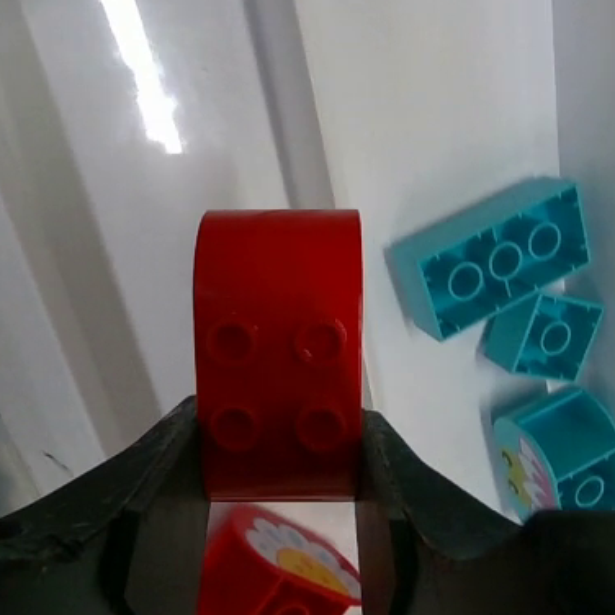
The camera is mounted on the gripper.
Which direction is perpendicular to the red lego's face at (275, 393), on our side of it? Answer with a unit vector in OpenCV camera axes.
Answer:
[-0.02, 0.17, -0.98]
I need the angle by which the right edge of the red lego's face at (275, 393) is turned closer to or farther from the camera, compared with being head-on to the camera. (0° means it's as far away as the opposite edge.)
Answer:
closer by 4 deg
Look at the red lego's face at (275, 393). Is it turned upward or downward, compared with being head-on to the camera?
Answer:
down
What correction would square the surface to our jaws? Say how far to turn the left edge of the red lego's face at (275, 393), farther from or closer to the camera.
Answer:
0 deg
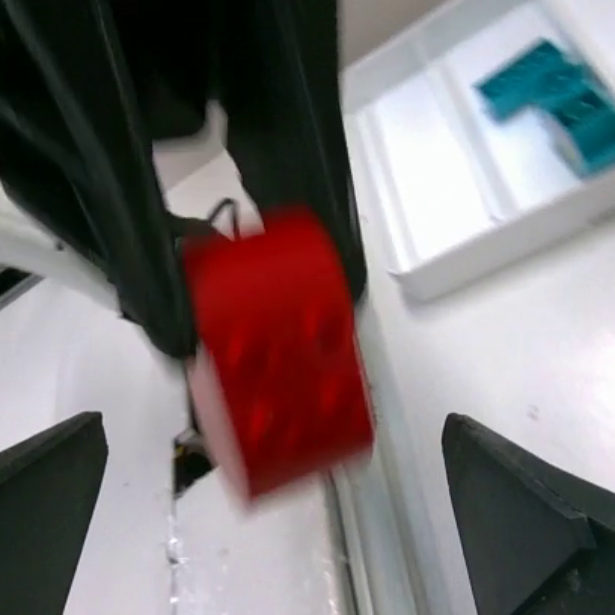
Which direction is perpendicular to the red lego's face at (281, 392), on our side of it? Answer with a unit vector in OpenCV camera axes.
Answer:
[0.29, 0.09, -0.95]
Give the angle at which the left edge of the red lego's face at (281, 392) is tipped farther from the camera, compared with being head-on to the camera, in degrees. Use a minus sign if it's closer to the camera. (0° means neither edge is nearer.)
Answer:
-15
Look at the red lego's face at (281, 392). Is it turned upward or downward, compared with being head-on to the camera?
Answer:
down
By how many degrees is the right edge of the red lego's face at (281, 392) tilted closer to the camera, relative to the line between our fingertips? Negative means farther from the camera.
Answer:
-16
